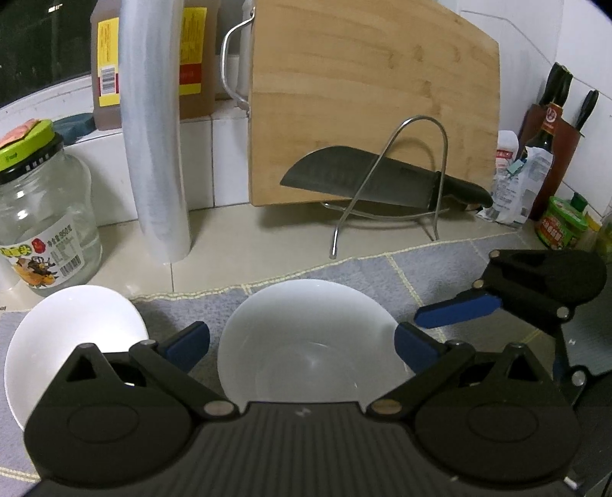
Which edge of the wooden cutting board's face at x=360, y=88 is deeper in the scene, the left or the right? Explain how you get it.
Normal (right, down, forward): (0.39, 0.36, -0.85)
Result: the right edge

